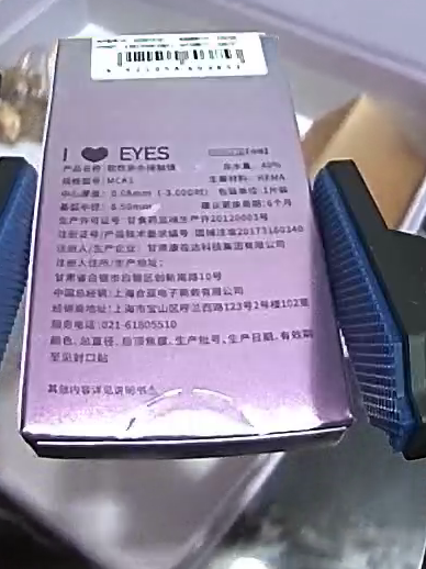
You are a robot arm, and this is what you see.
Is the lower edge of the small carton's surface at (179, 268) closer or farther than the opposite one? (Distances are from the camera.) closer
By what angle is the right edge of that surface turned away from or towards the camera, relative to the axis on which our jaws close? 1 deg towards
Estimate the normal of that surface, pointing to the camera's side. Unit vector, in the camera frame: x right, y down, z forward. x=0.03, y=-0.43, z=-0.90
